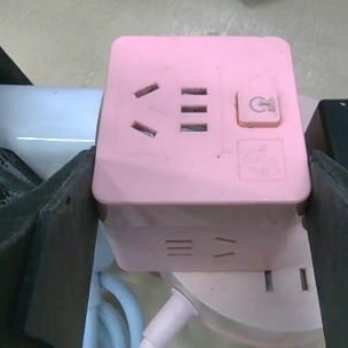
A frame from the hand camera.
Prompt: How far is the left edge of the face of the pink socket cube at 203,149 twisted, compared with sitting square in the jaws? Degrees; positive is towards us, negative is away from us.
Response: 0

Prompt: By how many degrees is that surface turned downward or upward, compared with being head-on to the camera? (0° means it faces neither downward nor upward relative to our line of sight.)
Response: 26° up

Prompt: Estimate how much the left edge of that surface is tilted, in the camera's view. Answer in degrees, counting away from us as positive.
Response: 0

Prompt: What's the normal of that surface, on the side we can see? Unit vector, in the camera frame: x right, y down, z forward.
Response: [-0.06, -0.39, -0.92]

